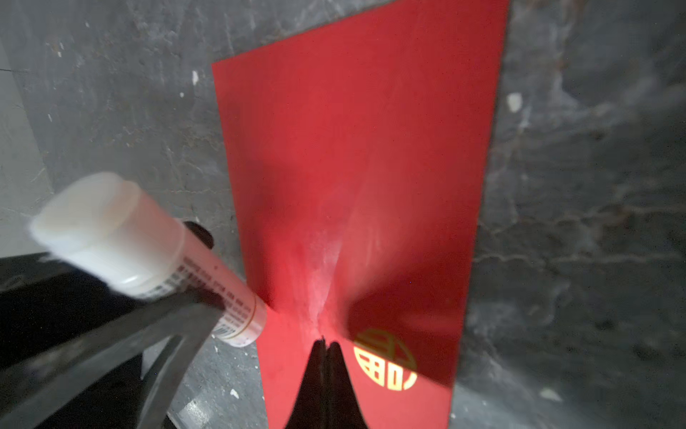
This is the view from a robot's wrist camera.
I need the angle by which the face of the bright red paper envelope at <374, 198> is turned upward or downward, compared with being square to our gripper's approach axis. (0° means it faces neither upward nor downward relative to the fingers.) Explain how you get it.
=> Normal (right, down, forward): (-0.50, 0.27, -0.82)
Fingers: (-0.07, -0.45, 0.89)
Result: upward by 8 deg
